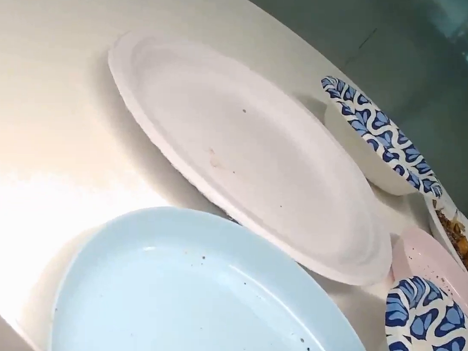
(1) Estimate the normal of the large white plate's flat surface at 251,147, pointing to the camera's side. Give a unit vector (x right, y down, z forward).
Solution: (0.64, -0.64, -0.43)
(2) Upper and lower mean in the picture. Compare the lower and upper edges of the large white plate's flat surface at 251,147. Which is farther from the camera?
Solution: upper
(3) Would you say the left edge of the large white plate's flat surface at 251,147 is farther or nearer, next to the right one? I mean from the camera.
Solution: nearer
